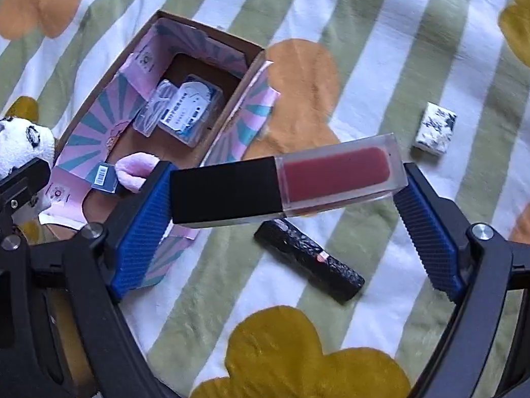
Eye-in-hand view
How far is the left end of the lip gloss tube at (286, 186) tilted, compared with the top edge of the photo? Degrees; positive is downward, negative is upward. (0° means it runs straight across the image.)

11

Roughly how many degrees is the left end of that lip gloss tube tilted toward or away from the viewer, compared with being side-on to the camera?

away by 5 degrees

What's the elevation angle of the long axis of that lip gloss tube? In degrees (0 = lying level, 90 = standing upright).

4 degrees

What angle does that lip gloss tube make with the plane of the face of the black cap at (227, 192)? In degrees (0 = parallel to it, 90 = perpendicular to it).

1 degree

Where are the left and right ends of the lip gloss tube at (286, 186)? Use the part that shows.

(170, 203) and (402, 159)

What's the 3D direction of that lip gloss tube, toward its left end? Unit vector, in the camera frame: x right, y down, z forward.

x=-0.97, y=0.17, z=0.16

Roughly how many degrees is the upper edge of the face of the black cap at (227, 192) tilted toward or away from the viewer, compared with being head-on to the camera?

away by 8 degrees

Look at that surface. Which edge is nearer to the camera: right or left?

right

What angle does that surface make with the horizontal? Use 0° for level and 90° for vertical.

6 degrees

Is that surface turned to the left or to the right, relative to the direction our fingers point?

left

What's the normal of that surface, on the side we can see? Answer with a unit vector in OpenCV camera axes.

x=-0.19, y=-0.11, z=-0.98

